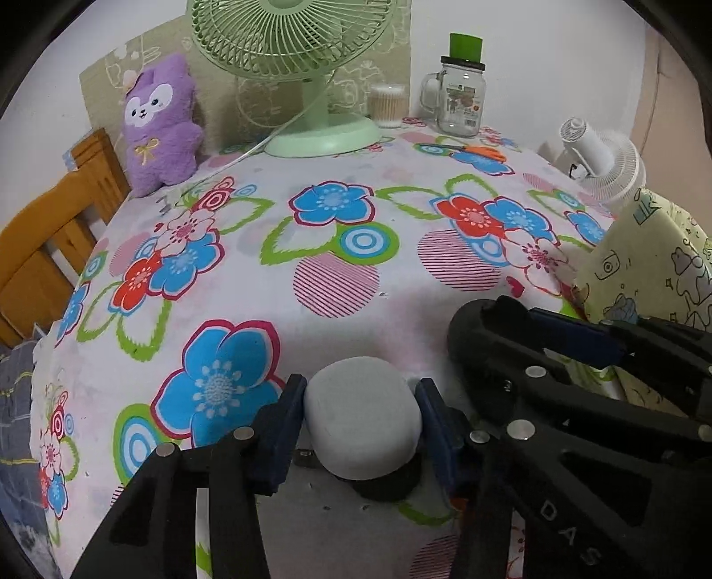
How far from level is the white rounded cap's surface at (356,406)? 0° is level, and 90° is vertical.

11°

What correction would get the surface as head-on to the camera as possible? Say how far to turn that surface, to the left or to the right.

turn it 5° to the right

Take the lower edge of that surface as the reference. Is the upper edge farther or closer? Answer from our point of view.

farther

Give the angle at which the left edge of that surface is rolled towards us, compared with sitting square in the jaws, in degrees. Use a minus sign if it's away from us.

-5

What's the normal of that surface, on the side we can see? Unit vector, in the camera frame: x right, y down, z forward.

(-0.08, -0.78, -0.62)

